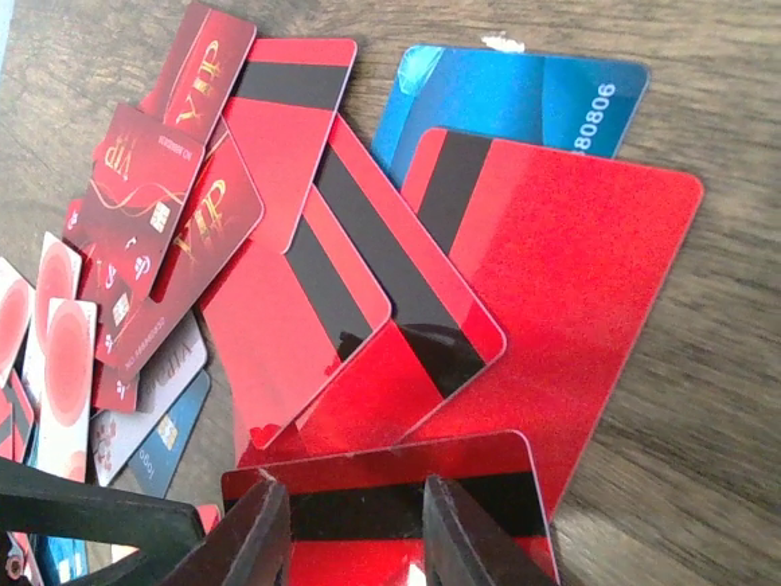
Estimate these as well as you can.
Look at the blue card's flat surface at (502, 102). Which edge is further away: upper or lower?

Upper

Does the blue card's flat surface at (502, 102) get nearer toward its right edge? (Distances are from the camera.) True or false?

True

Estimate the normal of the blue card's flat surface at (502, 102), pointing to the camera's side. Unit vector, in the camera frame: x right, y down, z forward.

(-0.60, -0.15, -0.79)

